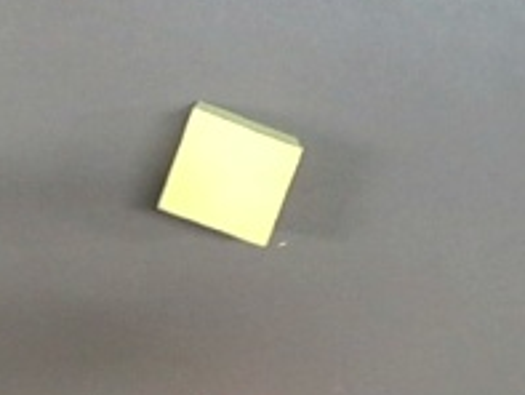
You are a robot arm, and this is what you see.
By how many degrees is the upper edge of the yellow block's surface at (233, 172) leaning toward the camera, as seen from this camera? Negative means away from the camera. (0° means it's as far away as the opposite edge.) 7
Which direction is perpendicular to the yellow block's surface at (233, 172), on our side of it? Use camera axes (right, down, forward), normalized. (0.02, 0.15, -0.99)
